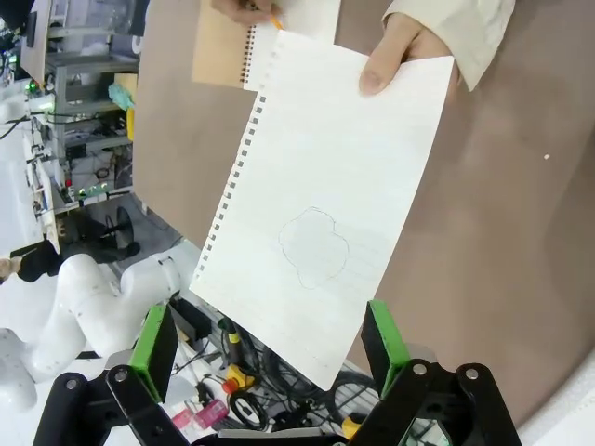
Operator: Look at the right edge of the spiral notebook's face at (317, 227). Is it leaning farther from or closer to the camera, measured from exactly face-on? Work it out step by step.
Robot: Normal (right, down, forward): x=-0.38, y=-0.15, z=-0.91
Result: Closer.
